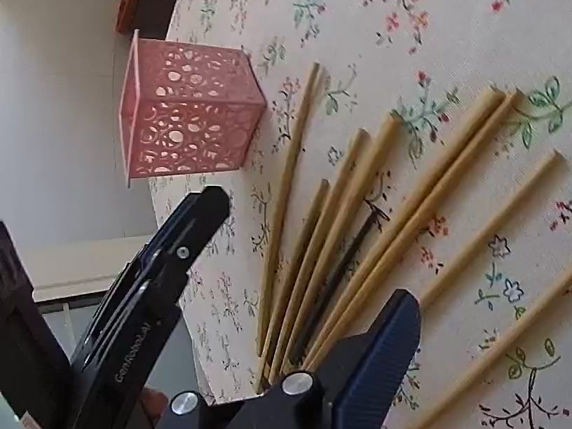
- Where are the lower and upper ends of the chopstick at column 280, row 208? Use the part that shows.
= column 261, row 356 and column 320, row 63
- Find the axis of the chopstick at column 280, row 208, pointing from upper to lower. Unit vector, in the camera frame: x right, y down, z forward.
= x=-0.20, y=0.85, z=0.48
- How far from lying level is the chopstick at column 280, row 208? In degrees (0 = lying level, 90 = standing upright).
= 1°
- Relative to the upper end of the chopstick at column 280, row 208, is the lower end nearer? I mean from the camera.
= no
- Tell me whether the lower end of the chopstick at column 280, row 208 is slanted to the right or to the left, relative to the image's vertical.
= to the left
